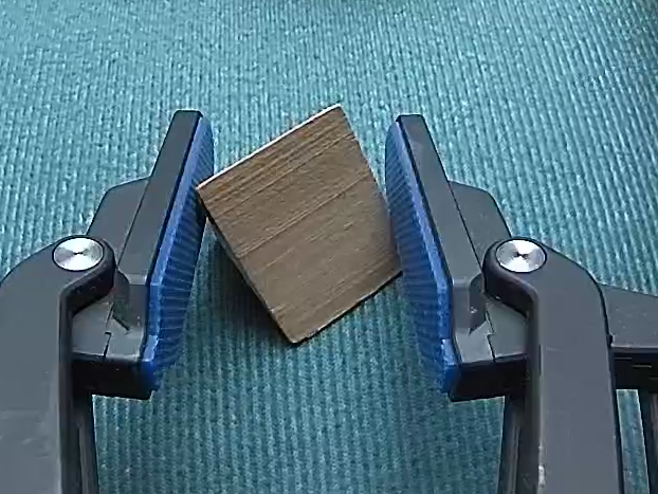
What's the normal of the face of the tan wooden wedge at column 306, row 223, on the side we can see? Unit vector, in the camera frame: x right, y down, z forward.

(0.41, 0.37, -0.83)

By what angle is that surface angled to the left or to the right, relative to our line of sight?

24 degrees to the right

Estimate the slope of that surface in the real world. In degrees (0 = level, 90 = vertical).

45 degrees

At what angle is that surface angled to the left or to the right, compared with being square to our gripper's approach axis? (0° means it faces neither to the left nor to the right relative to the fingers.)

21 degrees to the right

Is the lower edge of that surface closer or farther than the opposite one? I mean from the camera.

farther

